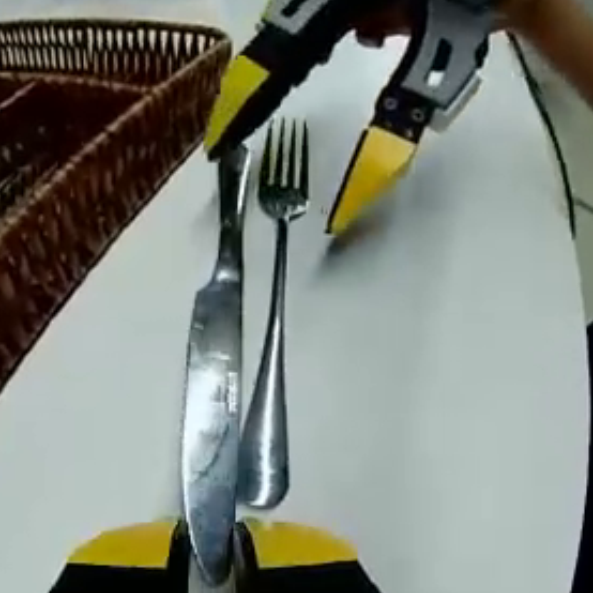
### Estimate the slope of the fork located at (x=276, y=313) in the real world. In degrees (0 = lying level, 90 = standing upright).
1°

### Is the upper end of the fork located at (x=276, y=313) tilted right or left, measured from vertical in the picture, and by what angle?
Right by 4°

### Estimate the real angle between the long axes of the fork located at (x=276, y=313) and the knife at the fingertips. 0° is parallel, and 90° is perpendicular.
4°

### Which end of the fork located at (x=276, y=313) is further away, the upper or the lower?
Upper

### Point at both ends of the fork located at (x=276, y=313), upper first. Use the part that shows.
(x=284, y=120) and (x=258, y=507)

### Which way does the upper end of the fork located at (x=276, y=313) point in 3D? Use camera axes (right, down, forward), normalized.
x=0.03, y=-0.77, z=0.64

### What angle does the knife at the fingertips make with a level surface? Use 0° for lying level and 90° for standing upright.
1°

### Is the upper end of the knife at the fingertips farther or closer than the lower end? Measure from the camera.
Farther

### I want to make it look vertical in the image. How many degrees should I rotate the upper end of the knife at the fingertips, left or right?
Turn it left by 5°

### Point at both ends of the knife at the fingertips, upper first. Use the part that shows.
(x=234, y=144) and (x=197, y=582)

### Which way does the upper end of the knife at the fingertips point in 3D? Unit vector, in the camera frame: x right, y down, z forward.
x=-0.03, y=-0.78, z=0.63

